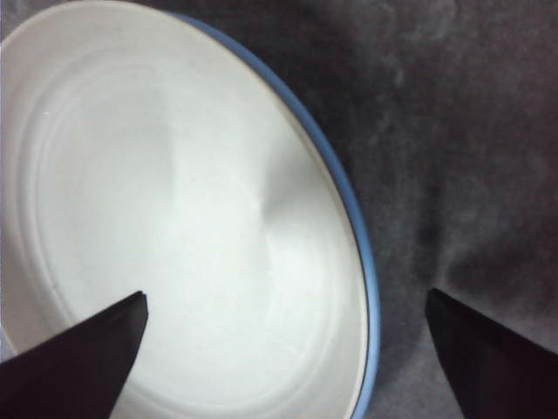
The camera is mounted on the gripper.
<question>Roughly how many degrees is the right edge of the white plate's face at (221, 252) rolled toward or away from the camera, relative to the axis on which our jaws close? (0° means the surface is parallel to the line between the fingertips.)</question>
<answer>toward the camera by 29 degrees</answer>
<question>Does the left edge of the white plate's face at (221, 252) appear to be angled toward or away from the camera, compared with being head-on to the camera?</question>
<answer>away from the camera</answer>
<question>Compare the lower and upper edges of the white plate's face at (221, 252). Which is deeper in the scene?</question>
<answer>the lower edge</answer>
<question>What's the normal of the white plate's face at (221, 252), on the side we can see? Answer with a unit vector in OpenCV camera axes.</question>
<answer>(-0.50, 0.24, -0.83)</answer>
